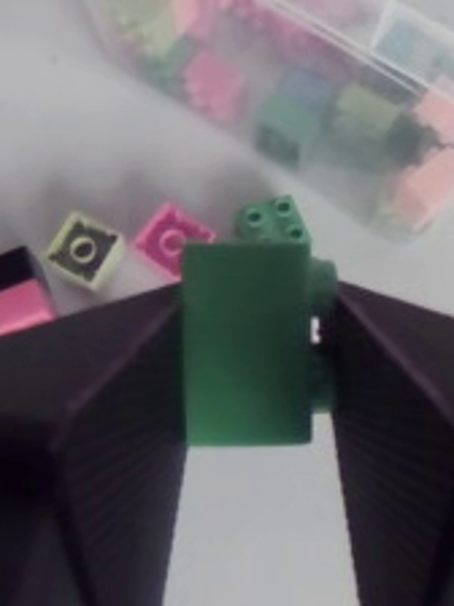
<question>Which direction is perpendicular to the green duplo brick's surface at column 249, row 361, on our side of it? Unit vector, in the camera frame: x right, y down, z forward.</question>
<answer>x=-0.05, y=0.17, z=-0.98</answer>
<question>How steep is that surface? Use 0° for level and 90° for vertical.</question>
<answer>28 deg</answer>
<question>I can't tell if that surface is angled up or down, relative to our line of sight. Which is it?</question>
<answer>down</answer>
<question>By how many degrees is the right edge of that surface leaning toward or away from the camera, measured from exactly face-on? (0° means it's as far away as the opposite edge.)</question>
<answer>1 deg toward the camera</answer>
